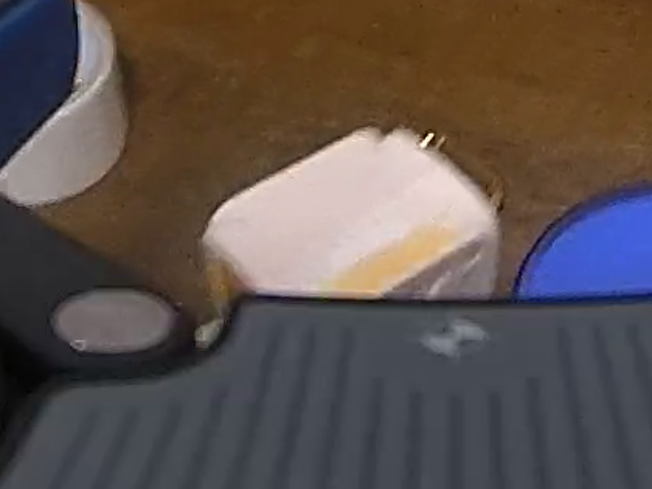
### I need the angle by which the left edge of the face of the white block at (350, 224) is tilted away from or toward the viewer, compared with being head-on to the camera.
3 degrees away from the viewer

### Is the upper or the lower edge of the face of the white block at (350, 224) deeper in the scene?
The upper edge

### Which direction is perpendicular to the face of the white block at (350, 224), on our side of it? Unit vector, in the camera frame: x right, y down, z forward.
(-0.05, -0.61, -0.79)

